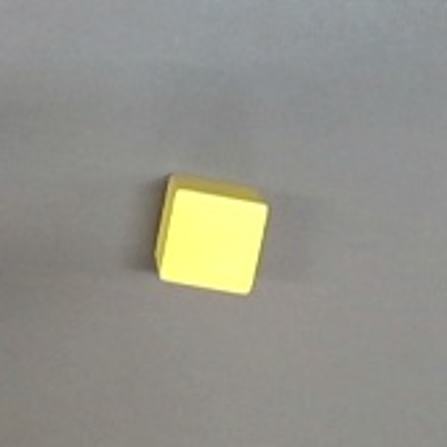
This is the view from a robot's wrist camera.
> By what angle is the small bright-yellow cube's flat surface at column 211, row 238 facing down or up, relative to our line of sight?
Down by 12°
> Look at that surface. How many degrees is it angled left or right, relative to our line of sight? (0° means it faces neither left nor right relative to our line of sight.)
Right by 2°
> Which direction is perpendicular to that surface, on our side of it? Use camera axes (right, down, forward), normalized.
x=0.05, y=0.20, z=-0.98
